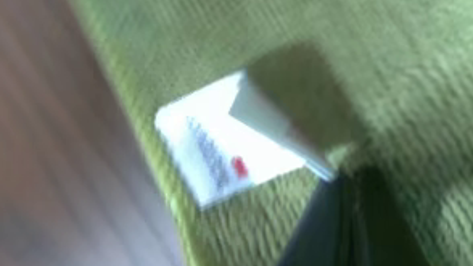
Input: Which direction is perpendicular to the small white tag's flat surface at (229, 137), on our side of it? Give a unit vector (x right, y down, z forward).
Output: (-0.50, 0.28, -0.82)
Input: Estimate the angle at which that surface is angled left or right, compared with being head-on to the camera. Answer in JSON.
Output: {"direction": "left", "degrees": 32}
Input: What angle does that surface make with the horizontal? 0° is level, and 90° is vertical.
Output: 4 degrees
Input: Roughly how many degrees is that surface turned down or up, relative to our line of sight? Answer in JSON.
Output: {"direction": "down", "degrees": 20}
